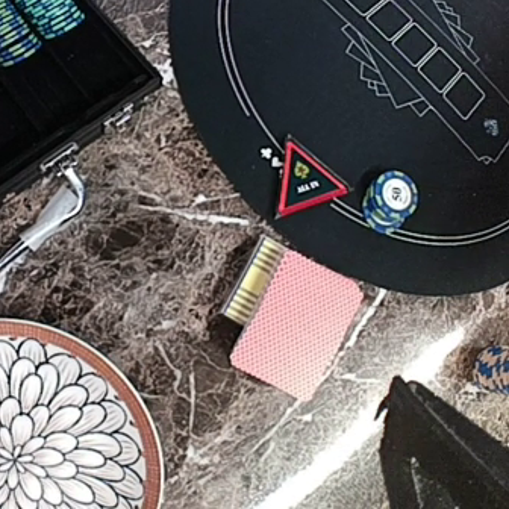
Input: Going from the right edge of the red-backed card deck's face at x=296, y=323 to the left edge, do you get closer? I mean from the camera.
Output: Yep.
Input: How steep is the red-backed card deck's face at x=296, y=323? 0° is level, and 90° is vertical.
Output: 2 degrees.
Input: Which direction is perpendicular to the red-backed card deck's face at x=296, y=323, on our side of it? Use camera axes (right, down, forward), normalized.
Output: (0.22, -0.14, -0.96)
